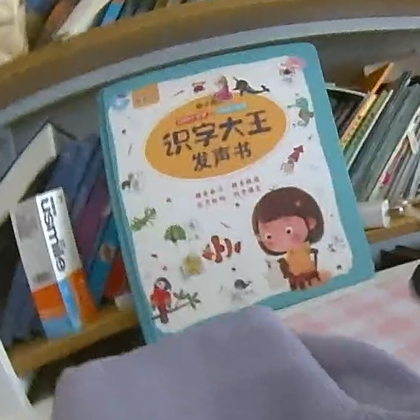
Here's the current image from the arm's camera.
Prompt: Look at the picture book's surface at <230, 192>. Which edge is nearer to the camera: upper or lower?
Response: Lower.

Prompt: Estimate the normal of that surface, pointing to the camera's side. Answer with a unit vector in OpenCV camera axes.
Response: (0.02, -0.22, -0.97)

